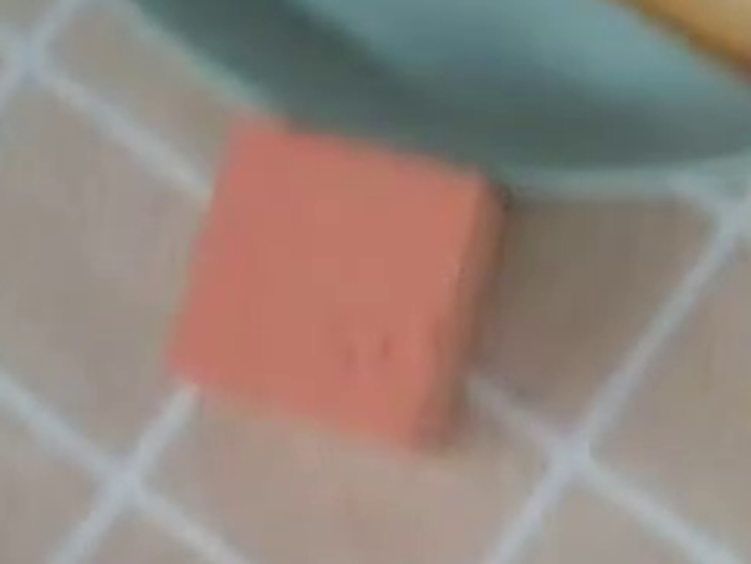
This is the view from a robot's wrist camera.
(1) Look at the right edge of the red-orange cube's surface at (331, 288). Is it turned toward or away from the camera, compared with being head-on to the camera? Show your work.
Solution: Normal (right, down, forward): (-0.15, -0.11, -0.98)
Result: Toward the camera
